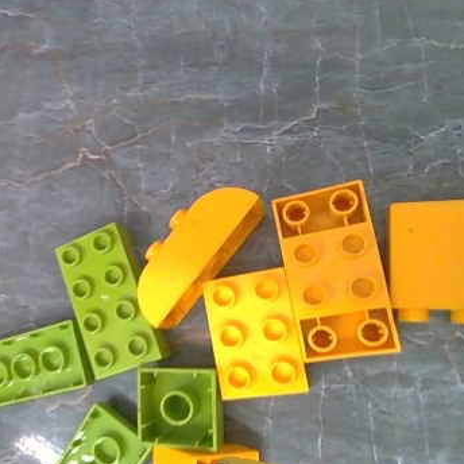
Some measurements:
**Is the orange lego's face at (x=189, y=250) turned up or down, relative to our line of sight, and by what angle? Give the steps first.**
Normal (right, down, forward): x=-0.12, y=-0.16, z=-0.98
Result: up by 8 degrees

